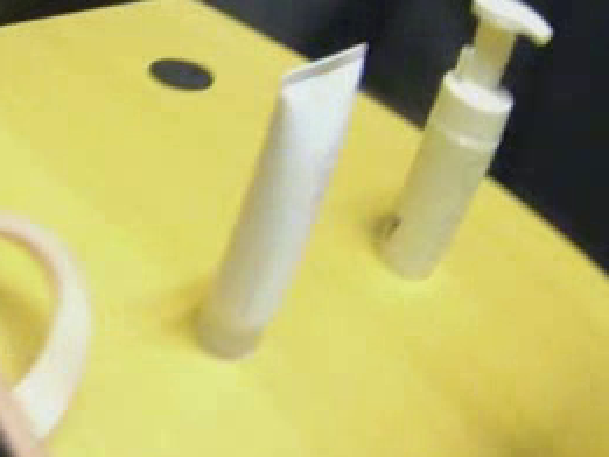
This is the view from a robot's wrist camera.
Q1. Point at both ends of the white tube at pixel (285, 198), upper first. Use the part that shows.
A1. (334, 36) and (215, 355)

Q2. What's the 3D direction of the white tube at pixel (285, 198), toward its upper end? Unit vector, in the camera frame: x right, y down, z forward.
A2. (0.29, -0.68, -0.67)

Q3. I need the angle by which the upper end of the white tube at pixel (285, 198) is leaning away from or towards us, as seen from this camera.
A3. Towards us by 43°

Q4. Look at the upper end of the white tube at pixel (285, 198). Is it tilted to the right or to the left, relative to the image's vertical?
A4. To the right

